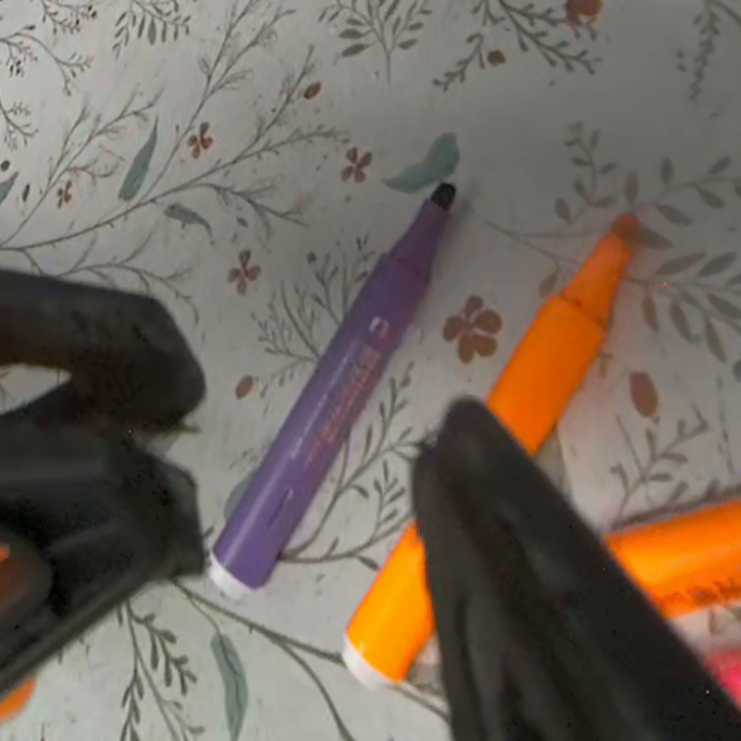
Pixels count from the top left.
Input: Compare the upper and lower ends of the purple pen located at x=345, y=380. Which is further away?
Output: lower
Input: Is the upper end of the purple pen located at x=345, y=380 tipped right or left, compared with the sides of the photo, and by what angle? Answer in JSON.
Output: {"direction": "right", "degrees": 29}
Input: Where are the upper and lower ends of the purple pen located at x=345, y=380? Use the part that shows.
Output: x=452, y=186 and x=225, y=593
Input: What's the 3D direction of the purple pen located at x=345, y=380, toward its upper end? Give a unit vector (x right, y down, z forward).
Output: (0.55, -0.83, -0.13)
